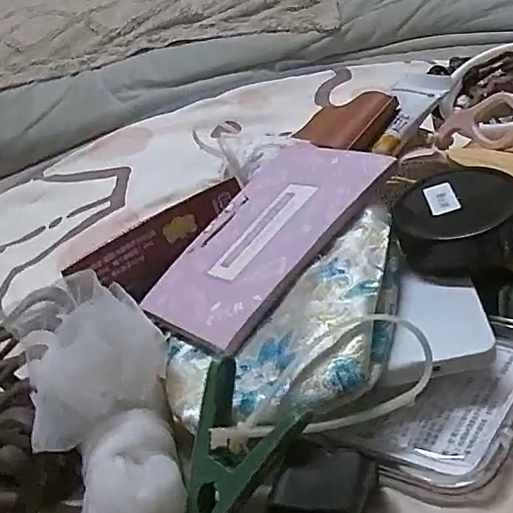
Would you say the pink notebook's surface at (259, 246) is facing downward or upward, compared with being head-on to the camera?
up

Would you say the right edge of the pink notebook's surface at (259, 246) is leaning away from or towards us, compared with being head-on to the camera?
towards

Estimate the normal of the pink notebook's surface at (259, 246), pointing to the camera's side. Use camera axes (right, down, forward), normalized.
[-0.49, -0.68, -0.55]

